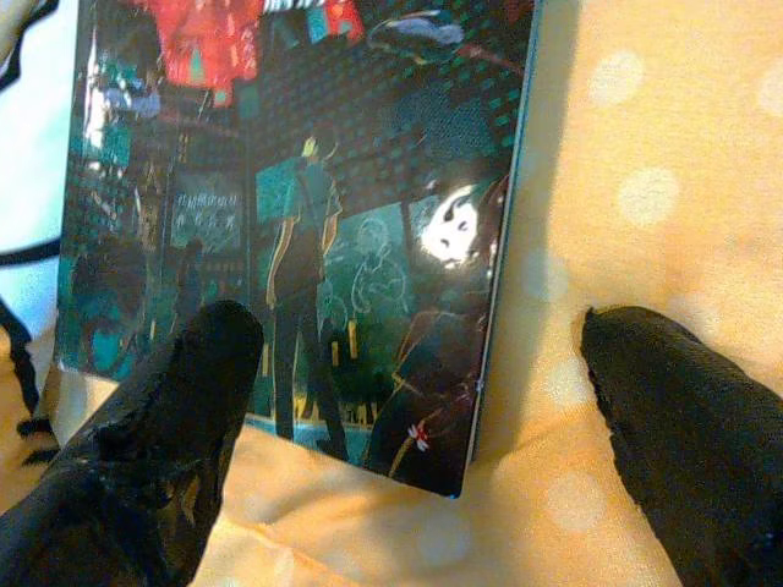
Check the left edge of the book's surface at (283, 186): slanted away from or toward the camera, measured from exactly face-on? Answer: away
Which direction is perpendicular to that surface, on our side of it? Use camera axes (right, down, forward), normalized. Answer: (-0.49, 0.02, -0.87)
